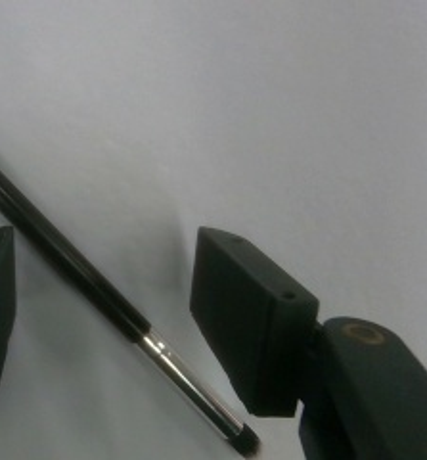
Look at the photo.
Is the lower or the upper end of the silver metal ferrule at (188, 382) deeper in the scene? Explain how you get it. Ends: upper (144, 335); lower (236, 435)
Axis, lower to upper (right, down, forward): x=-0.60, y=-0.73, z=-0.33
Result: The lower end.
